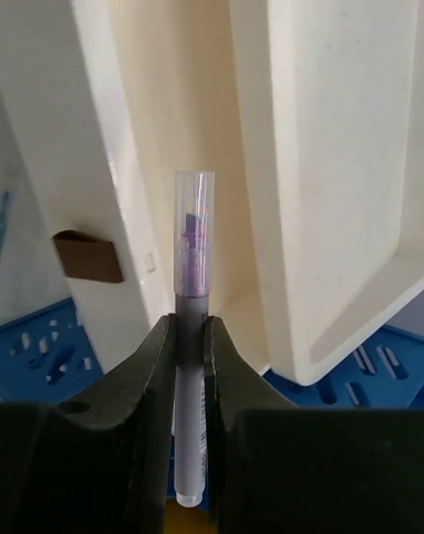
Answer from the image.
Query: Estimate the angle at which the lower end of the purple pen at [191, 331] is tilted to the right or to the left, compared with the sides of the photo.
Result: 1 degree left
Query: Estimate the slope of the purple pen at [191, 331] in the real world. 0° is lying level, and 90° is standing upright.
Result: 5 degrees
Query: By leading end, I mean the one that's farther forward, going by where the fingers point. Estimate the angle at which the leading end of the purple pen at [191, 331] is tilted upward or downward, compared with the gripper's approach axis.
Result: 52 degrees up
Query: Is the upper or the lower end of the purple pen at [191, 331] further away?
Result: lower
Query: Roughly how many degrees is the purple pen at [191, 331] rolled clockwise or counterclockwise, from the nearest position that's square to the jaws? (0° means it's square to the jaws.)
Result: 2 degrees CW
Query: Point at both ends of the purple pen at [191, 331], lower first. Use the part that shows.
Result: [188, 506] and [195, 171]
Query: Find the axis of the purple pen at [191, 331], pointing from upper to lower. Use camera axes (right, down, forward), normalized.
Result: [-0.03, 0.98, 0.21]
